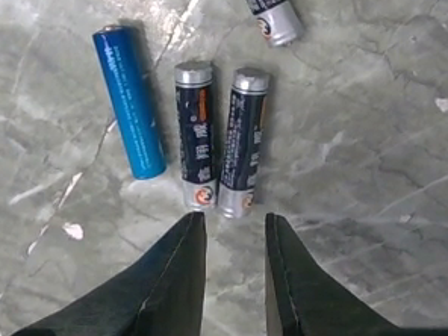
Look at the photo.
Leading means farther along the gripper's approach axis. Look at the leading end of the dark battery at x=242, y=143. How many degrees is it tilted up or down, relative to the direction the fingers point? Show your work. Ends: upper x=252, y=68; lower x=233, y=217
Axis, lower to upper (right, down, forward): [0.10, -0.87, -0.48]
Fingers: [0.04, -0.78, 0.62]
Result: 67 degrees up.
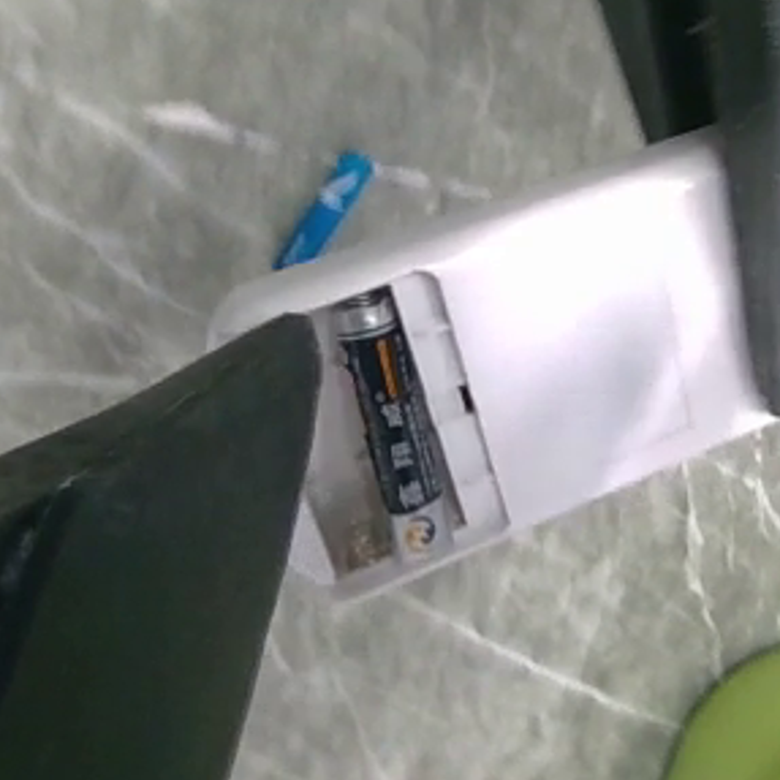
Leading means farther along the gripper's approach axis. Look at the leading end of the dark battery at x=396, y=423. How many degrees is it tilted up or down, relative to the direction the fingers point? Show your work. Ends: upper x=360, y=294; lower x=432, y=556
Axis, lower to upper (right, down, forward): [-0.26, -0.90, -0.36]
Fingers: [0.12, -0.86, 0.50]
Result: 55 degrees up.
